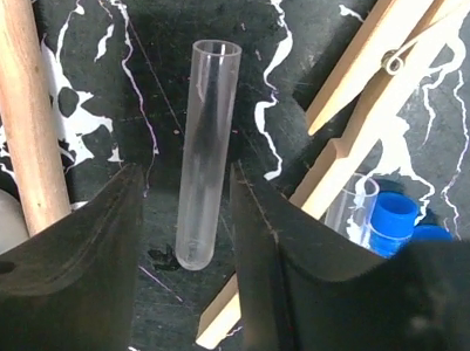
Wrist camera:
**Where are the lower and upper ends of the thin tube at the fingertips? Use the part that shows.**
x=192, y=270 and x=216, y=40

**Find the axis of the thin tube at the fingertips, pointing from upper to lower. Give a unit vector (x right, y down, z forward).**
x=-0.12, y=0.83, z=0.55

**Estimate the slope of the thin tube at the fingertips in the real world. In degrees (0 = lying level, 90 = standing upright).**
2°

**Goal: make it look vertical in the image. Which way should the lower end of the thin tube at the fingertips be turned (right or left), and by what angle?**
turn it 6° right

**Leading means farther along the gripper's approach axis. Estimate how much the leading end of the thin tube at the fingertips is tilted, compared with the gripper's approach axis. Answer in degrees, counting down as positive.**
-66

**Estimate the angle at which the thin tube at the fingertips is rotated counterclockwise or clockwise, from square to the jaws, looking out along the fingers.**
5° clockwise

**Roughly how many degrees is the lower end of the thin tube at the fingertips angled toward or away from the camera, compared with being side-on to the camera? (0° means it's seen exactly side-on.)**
33° away

